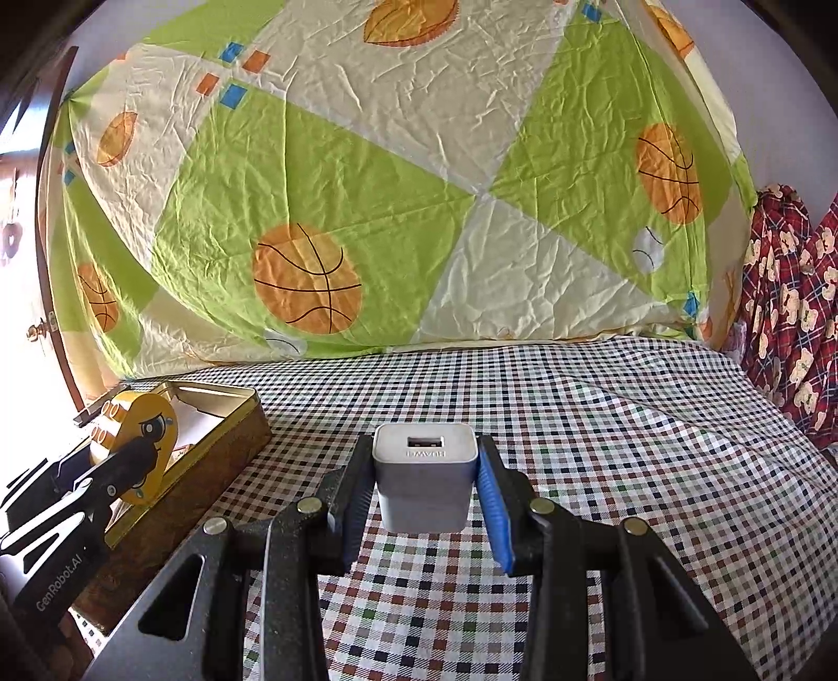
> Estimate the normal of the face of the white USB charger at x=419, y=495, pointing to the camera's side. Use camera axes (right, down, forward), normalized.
(-0.01, 0.40, -0.92)
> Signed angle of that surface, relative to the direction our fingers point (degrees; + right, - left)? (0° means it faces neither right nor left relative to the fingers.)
0
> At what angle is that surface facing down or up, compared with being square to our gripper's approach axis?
Down by 12°.
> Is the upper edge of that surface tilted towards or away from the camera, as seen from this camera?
Towards.
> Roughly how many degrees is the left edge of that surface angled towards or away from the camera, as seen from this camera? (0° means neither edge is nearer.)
0°.
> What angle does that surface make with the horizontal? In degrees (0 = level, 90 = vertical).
87°.
